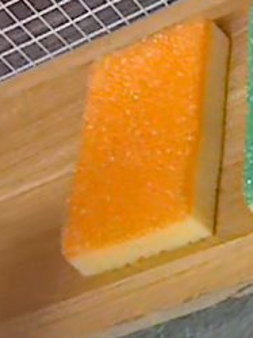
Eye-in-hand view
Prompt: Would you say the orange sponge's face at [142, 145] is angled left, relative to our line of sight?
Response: yes

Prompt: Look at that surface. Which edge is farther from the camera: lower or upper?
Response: the upper edge

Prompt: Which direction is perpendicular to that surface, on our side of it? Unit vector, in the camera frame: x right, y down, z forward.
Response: (-0.58, -0.57, -0.58)

